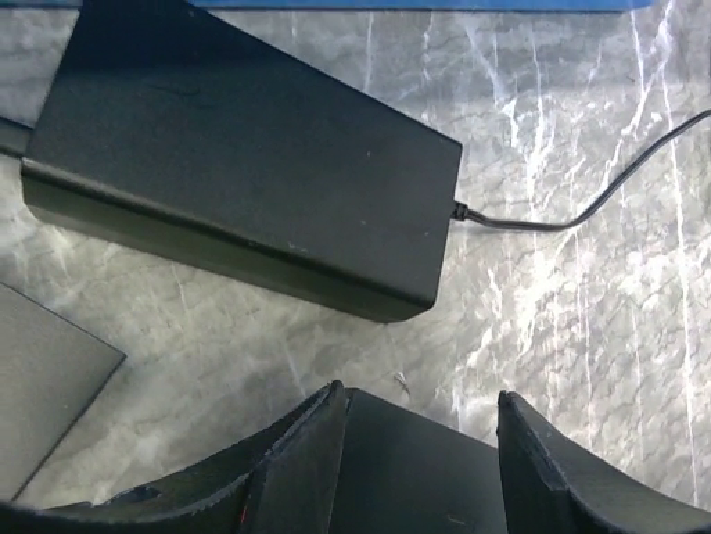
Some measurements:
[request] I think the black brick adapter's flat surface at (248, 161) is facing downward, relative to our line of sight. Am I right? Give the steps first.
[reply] Normal (right, down, forward): (0.38, -0.21, -0.90)
Result: No.
